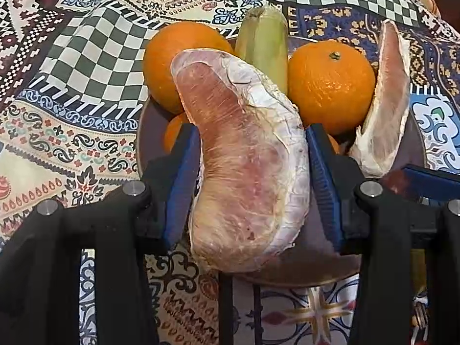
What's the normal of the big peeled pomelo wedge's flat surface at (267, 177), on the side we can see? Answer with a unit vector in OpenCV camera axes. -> [-0.25, -0.19, -0.95]
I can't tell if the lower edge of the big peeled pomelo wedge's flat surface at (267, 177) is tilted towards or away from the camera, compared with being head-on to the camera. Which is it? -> towards
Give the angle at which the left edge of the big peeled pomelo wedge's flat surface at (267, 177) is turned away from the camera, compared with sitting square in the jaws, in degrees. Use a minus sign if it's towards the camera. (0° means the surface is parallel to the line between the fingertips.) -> 11
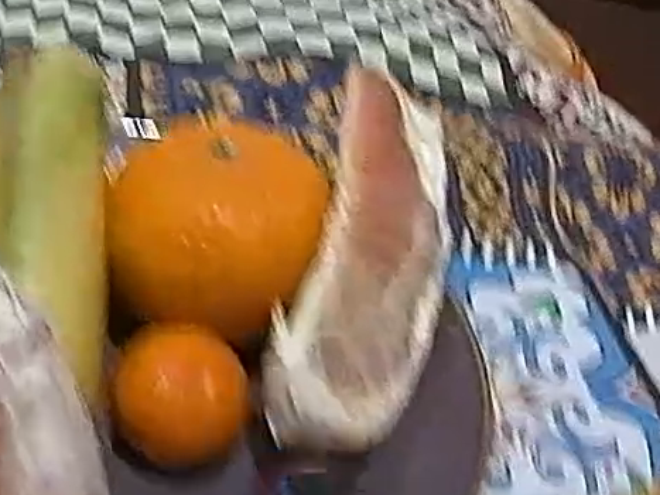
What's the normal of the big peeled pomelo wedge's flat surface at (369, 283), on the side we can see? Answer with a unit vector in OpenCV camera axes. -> [0.75, -0.23, -0.61]
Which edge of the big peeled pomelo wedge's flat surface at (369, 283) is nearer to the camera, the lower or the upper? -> lower
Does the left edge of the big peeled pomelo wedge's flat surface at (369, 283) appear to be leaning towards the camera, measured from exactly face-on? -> yes
